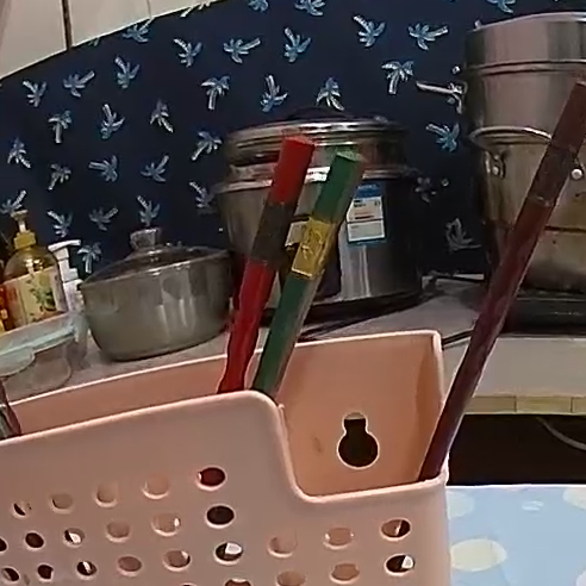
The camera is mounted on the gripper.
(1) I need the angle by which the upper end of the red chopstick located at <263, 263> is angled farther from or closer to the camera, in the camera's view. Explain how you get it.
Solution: Ends: upper <303, 135>; lower <228, 393>
Axis, lower to upper (right, down, forward): x=0.25, y=-0.94, z=-0.22
Result: closer by 11°
